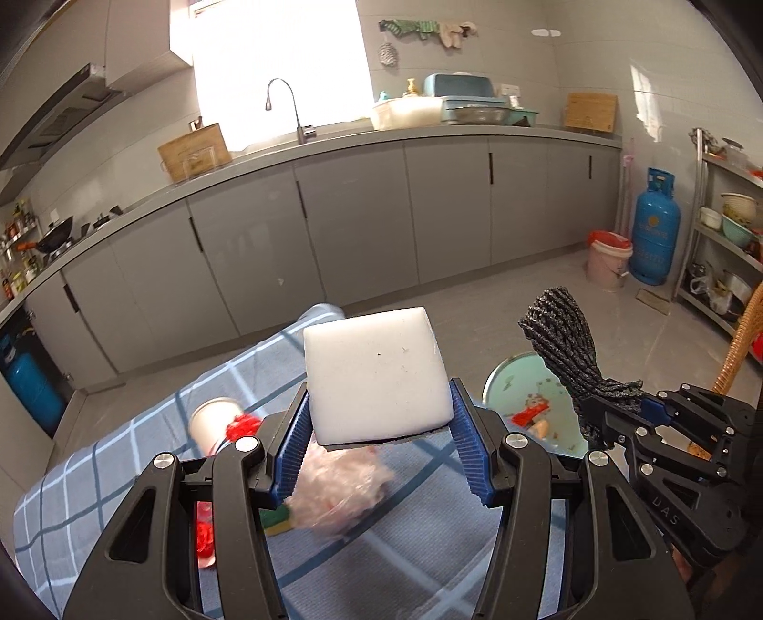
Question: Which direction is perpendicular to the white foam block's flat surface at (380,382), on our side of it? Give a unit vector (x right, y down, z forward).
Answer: [0.02, -0.53, -0.84]

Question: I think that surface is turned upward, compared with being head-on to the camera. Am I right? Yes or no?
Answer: Yes.

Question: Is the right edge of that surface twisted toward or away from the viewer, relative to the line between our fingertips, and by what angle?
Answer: 0 deg.

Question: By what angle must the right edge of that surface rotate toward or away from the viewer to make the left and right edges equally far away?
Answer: Turn it 1 deg toward the viewer.

